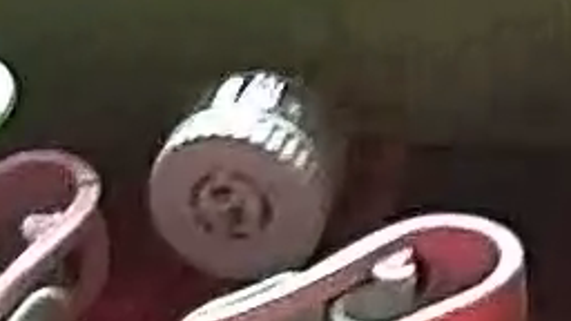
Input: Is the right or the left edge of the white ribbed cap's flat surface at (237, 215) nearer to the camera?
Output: Right
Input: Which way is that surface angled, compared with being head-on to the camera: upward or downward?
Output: Down
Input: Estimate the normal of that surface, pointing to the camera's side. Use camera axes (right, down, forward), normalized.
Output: x=-0.28, y=0.51, z=-0.82
